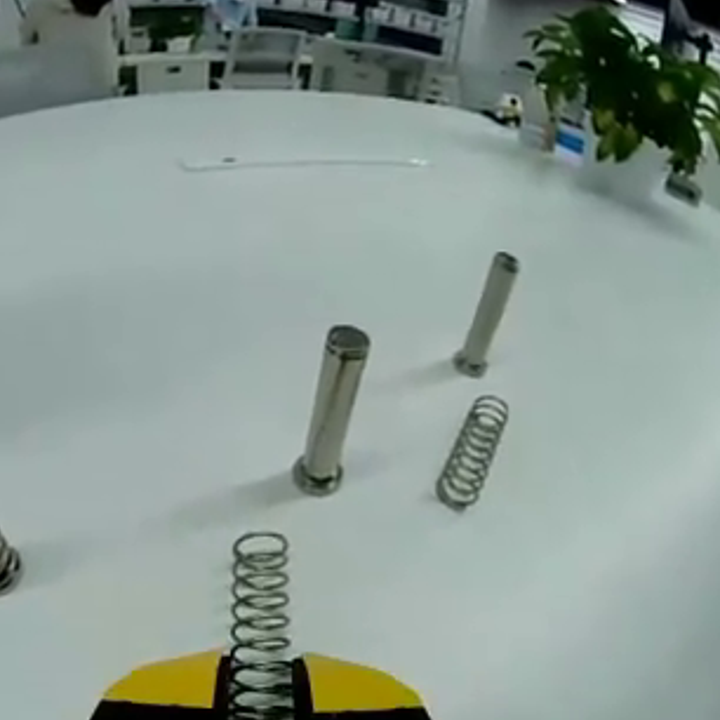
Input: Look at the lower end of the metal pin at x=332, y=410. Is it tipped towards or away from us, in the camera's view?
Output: away
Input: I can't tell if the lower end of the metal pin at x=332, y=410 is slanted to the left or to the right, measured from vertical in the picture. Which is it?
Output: left
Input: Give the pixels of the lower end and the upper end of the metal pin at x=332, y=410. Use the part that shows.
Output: x=313, y=494 and x=350, y=327
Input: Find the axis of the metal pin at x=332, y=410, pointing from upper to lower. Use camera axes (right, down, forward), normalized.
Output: x=-0.19, y=0.78, z=0.59
